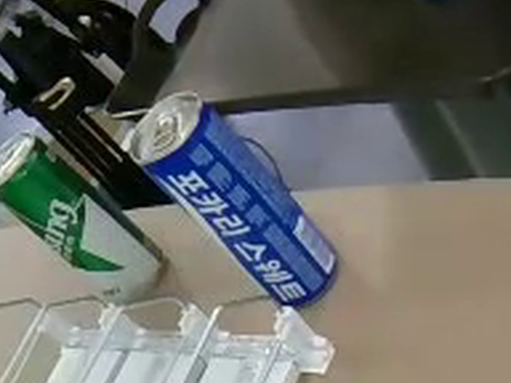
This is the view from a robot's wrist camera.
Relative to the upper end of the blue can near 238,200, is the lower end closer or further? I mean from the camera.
Further.
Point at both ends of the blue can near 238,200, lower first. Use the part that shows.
322,295 and 150,110
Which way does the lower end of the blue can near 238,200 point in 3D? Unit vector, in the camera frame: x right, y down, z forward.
[0.59, 0.65, 0.47]
